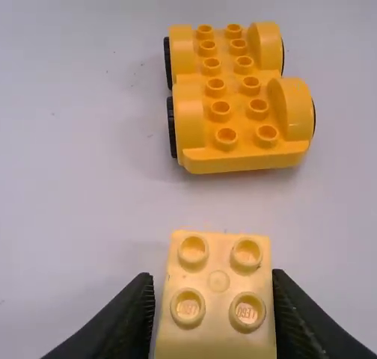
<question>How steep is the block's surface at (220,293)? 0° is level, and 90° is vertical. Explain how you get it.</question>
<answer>Normal (right, down, forward): (-0.04, -0.57, -0.82)
Up: (-0.03, -0.57, -0.82)
Result: 1°.</answer>
